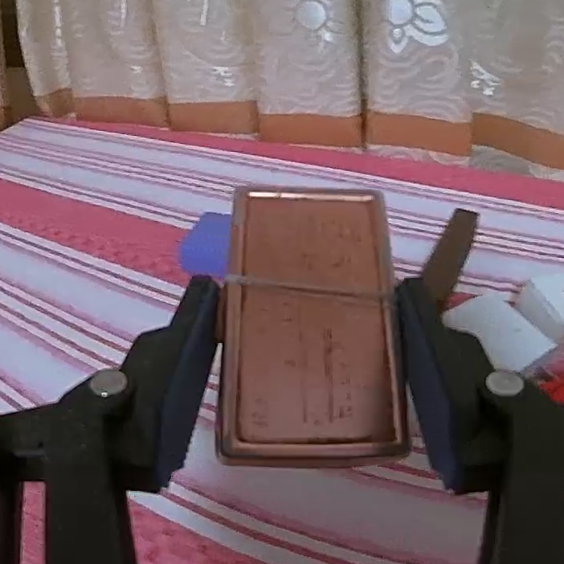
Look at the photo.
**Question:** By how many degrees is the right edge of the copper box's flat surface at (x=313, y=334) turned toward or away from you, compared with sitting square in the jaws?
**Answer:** 2 degrees away

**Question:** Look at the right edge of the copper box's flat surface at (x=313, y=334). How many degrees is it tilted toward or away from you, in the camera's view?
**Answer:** 4 degrees away

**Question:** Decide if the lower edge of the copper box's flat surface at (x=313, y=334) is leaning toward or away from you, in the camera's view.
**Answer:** toward

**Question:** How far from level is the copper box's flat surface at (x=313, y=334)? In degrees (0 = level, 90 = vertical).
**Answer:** 25 degrees

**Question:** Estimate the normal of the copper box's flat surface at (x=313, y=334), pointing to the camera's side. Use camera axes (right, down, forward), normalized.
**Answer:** (0.00, -0.43, -0.90)

